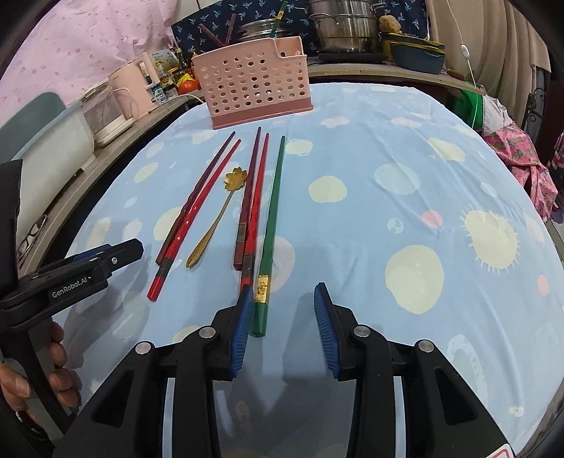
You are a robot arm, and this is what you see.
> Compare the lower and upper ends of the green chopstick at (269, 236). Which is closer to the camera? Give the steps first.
Ends: upper (283, 135); lower (257, 337)
Axis, lower to upper (right, down, forward): (0.06, -0.75, 0.66)
Result: The lower end
